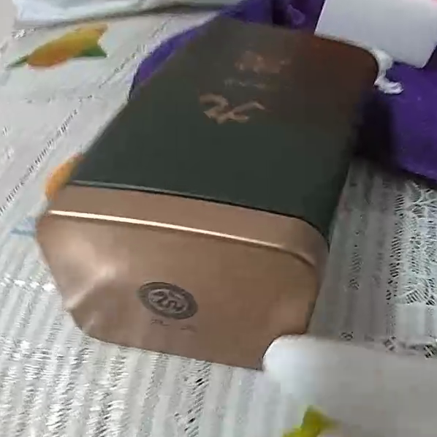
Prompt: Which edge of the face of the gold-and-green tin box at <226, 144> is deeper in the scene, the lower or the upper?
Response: upper

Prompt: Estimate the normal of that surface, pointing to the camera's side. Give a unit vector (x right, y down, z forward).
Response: x=-0.01, y=-0.68, z=-0.73

